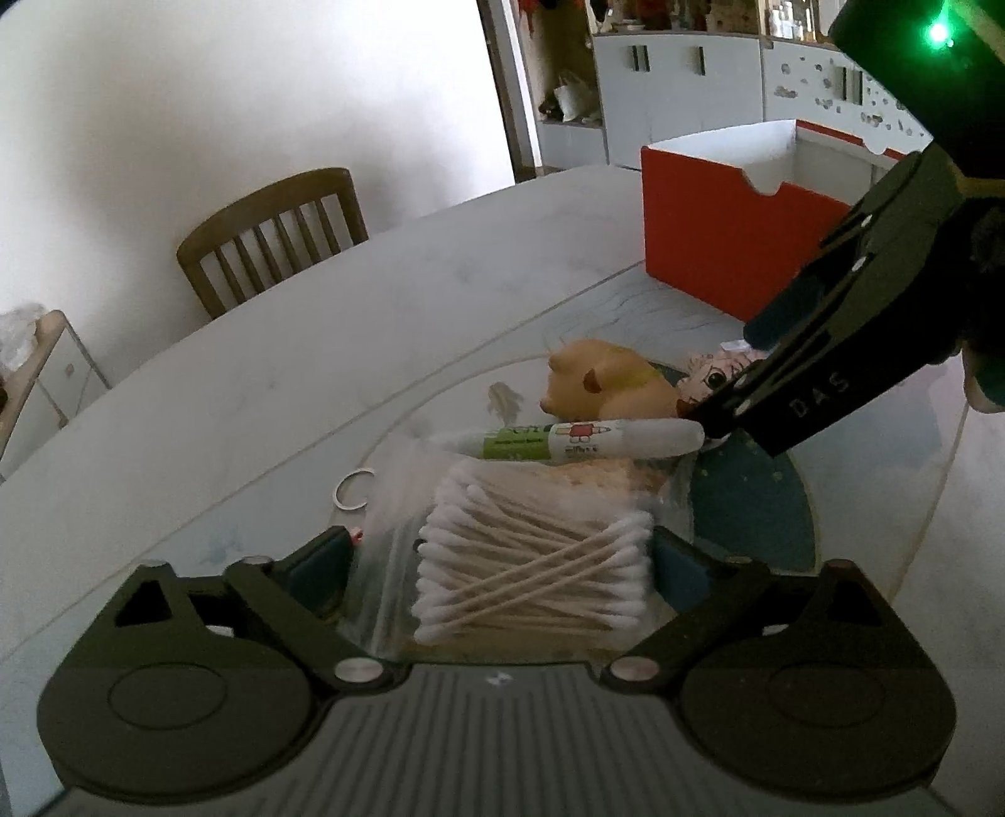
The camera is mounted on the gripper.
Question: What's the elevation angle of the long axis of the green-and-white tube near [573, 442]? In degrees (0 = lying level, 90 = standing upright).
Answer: 12°

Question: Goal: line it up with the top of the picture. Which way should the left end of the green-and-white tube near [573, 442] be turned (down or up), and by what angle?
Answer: Turn it up by 2°

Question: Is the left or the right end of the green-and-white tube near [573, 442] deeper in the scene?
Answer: Left

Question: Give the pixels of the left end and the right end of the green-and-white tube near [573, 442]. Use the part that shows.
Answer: [440, 447] and [705, 436]

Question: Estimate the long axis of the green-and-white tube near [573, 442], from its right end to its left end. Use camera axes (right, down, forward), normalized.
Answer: x=-0.88, y=0.07, z=0.46

